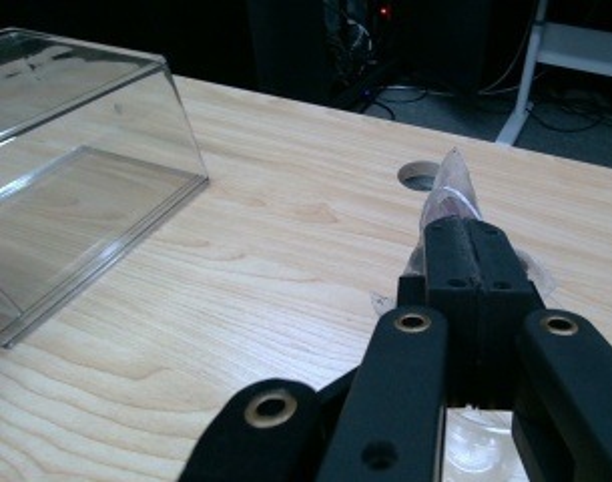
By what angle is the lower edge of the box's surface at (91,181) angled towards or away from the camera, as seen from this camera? Away from the camera by 14 degrees
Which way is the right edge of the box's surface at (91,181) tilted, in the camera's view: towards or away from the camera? Away from the camera
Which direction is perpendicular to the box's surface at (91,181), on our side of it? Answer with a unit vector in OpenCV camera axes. [0.86, 0.25, -0.45]
